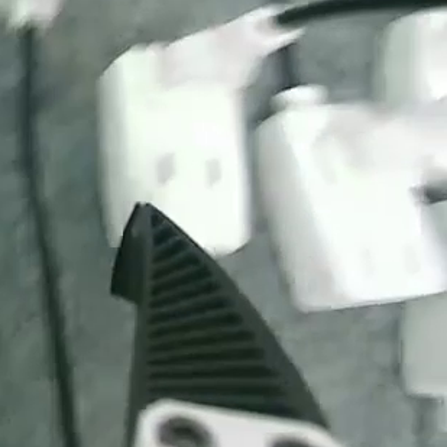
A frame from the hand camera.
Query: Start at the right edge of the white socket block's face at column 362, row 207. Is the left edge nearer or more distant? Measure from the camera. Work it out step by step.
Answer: Normal (right, down, forward): x=0.41, y=-0.13, z=-0.90
Result: Nearer.
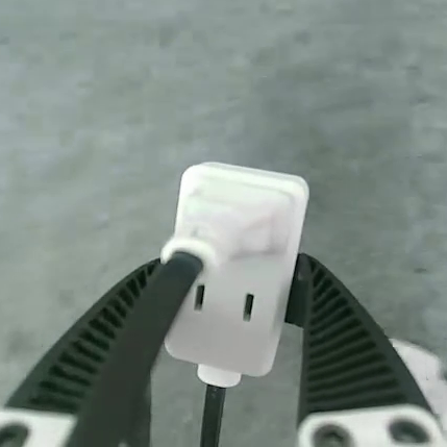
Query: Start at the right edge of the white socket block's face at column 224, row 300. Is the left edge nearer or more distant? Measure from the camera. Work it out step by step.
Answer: Normal (right, down, forward): x=-0.14, y=0.24, z=-0.96
Result: More distant.
